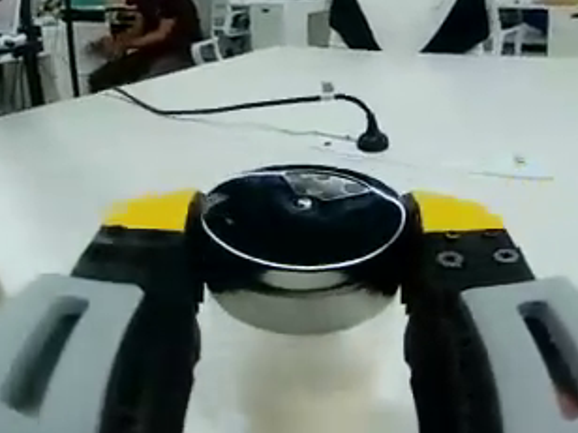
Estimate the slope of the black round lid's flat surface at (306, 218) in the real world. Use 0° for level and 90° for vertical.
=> 5°.
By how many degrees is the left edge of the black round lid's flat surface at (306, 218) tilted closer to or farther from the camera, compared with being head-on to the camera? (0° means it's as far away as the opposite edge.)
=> 3° closer.
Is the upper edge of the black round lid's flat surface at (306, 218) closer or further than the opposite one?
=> Further.
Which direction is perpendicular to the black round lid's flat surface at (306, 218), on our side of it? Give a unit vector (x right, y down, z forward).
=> x=0.01, y=-0.80, z=-0.60
